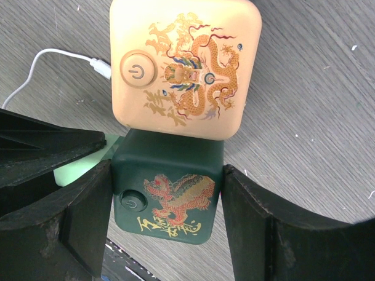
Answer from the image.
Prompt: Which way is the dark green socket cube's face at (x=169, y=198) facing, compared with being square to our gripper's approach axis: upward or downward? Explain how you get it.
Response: Normal (right, down, forward): [-0.13, 0.47, -0.87]
Fingers: [-0.04, -0.78, 0.63]
Result: Up

